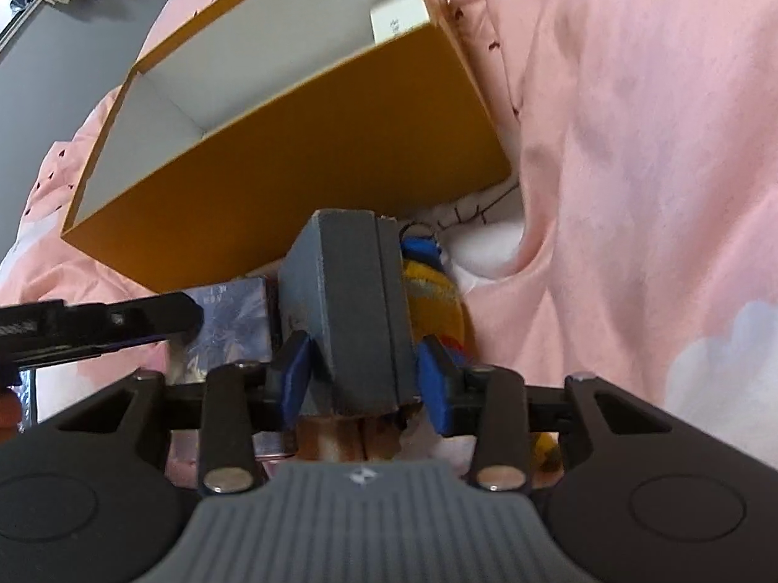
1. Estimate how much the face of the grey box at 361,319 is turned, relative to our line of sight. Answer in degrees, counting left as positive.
-18
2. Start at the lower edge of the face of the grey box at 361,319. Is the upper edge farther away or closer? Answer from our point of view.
farther away
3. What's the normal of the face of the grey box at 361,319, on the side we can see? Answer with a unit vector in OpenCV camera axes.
x=0.35, y=-0.24, z=-0.90
